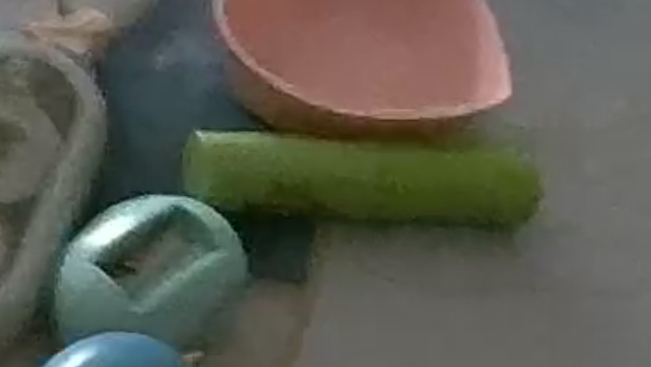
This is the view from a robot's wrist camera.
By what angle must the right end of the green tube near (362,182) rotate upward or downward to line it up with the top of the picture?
turn it 4 deg upward
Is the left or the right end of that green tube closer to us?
the left end
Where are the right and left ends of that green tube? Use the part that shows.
(542,195) and (182,171)
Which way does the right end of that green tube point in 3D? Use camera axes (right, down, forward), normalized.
[0.92, 0.06, 0.38]
